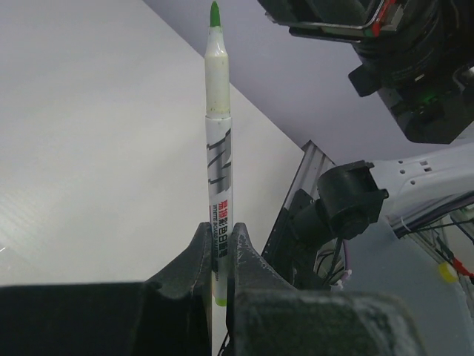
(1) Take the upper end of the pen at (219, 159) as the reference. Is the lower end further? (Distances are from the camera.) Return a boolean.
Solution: true
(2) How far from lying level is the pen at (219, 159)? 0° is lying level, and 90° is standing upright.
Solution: 49 degrees
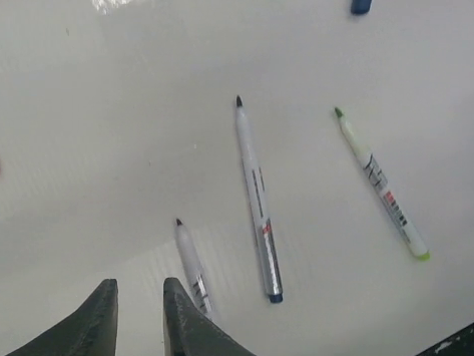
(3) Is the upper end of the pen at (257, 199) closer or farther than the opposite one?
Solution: closer
